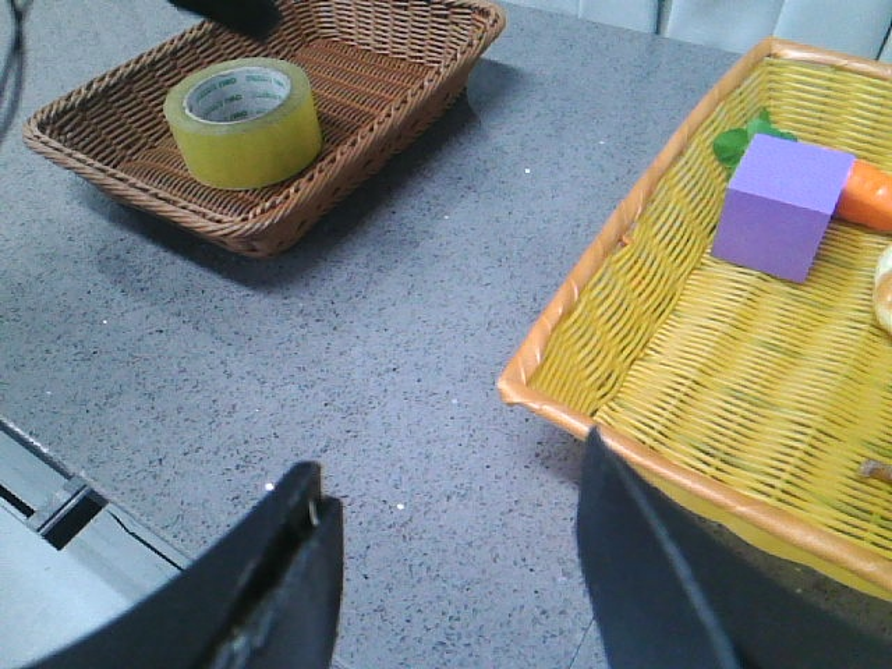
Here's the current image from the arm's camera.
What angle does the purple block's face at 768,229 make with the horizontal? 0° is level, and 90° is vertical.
87 degrees
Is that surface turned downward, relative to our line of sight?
Yep
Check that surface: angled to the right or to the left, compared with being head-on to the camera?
To the left
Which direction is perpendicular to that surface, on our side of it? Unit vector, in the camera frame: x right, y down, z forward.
[-0.52, 0.69, -0.50]
